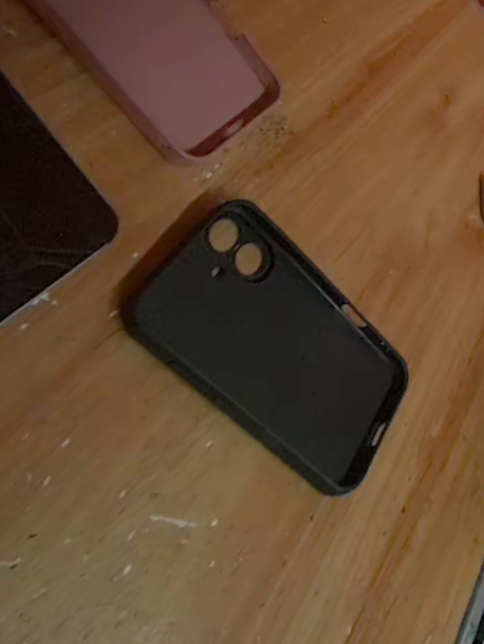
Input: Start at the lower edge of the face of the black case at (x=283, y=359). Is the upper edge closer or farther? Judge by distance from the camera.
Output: Farther
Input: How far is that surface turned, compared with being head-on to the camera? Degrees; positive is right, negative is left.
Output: 40
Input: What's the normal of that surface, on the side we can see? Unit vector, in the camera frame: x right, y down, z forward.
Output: (0.61, -0.19, -0.77)
